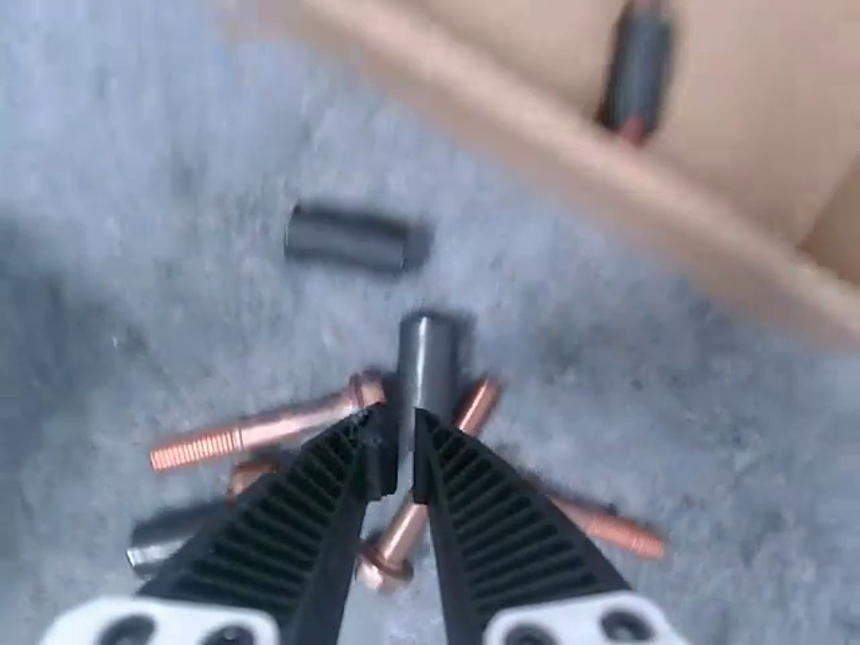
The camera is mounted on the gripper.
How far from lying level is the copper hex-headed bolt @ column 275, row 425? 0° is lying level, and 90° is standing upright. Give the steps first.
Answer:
Ends: left column 150, row 462; right column 385, row 393
Axis, right to left (right, down, forward): (-0.96, 0.28, 0.04)
Up: (0.07, 0.11, -0.99)
Result: 4°
